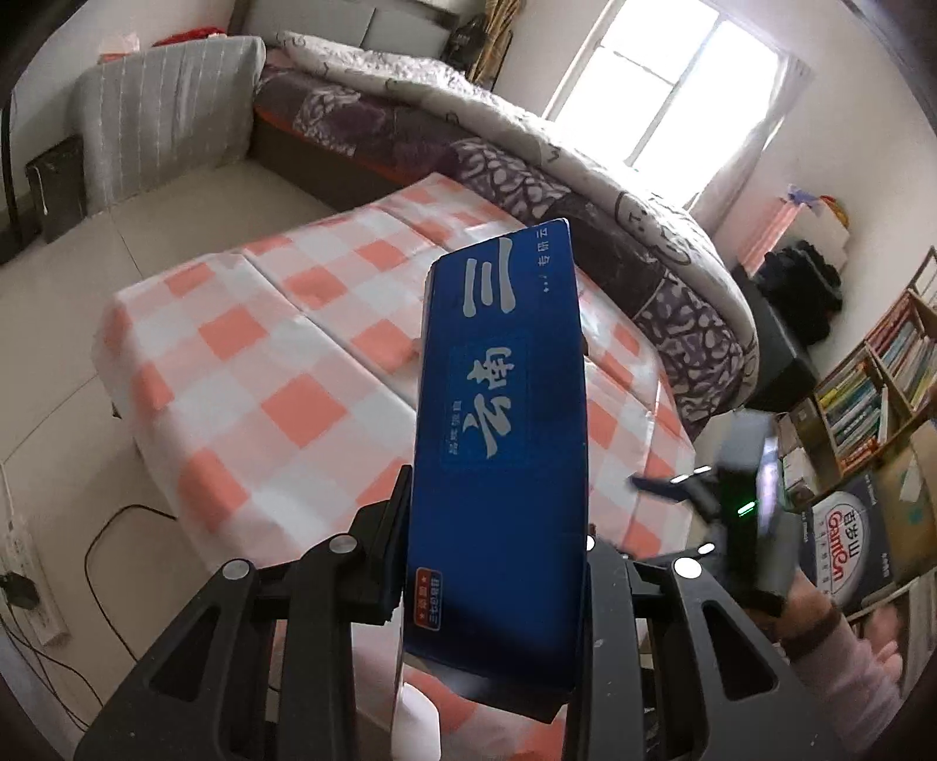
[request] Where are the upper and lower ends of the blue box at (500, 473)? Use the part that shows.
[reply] (494, 220) and (491, 721)
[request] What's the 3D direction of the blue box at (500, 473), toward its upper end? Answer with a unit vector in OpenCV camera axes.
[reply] x=0.01, y=-0.95, z=0.32
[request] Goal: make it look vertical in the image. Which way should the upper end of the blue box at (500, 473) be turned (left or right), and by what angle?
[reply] 0 degrees
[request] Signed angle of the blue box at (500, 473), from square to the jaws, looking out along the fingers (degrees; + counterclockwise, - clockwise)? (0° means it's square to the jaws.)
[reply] -1
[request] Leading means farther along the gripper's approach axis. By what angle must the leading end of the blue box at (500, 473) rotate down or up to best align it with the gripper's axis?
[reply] turn it down by 57 degrees
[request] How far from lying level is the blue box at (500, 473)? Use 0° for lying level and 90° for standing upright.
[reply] 19 degrees
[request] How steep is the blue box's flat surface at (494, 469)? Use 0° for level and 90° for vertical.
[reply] 49 degrees
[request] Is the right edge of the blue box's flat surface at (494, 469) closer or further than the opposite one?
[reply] closer
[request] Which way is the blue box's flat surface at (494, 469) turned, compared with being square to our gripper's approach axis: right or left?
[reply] left
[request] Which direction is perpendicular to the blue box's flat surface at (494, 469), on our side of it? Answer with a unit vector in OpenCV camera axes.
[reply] x=-0.39, y=-0.30, z=-0.87
